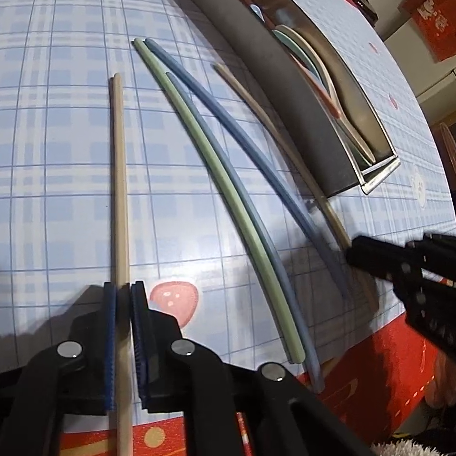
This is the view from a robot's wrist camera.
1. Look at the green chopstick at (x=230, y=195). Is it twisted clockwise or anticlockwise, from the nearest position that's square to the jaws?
anticlockwise
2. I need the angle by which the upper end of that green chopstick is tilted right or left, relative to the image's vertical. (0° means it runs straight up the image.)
left by 27°
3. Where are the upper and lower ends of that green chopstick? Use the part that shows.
(x=134, y=39) and (x=298, y=364)
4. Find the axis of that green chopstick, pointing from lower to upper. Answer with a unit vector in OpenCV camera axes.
(-0.44, -0.90, -0.04)
